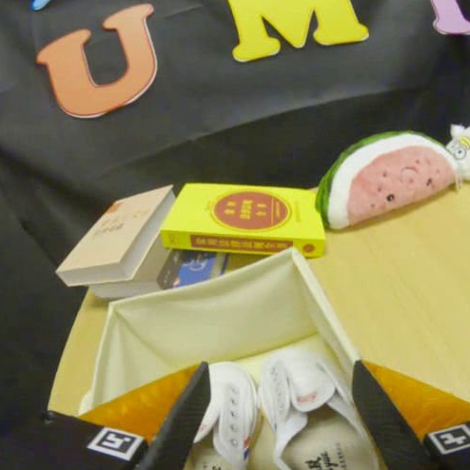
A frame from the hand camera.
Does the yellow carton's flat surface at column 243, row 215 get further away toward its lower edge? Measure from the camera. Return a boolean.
false

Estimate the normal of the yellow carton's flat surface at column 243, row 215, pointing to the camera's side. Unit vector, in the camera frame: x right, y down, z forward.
x=-0.01, y=-0.74, z=-0.67

